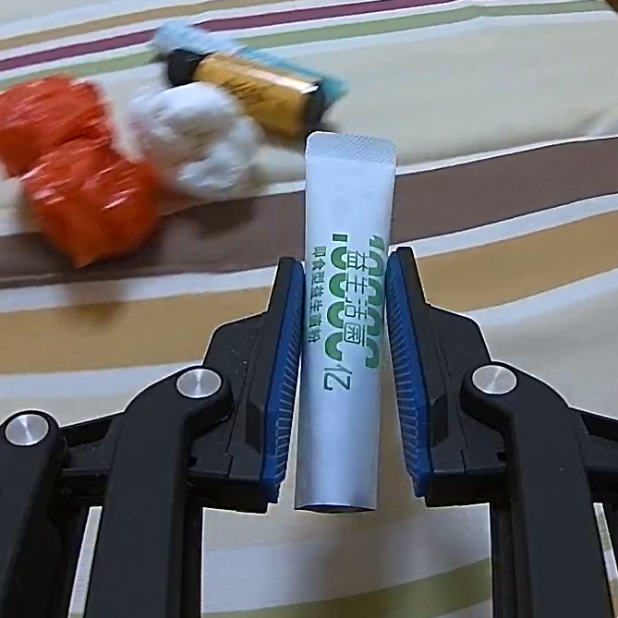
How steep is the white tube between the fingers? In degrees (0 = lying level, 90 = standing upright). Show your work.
Ends: upper x=350, y=133; lower x=336, y=513
Axis, lower to upper (right, down, forward): x=0.06, y=-0.95, z=0.30
Up: x=-0.03, y=-0.47, z=-0.88
Result: 10 deg
